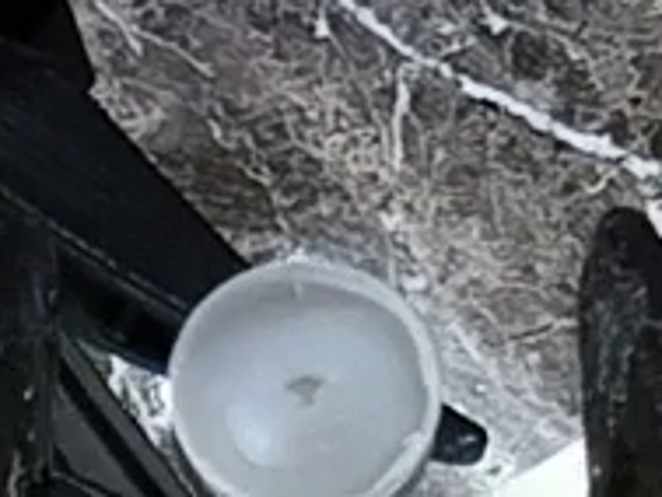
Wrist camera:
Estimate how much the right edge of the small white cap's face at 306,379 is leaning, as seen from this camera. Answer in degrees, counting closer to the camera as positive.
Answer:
-2
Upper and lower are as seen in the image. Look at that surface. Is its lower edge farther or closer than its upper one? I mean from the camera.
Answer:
closer
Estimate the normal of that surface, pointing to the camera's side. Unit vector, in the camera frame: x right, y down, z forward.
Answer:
(0.05, -0.27, -0.96)
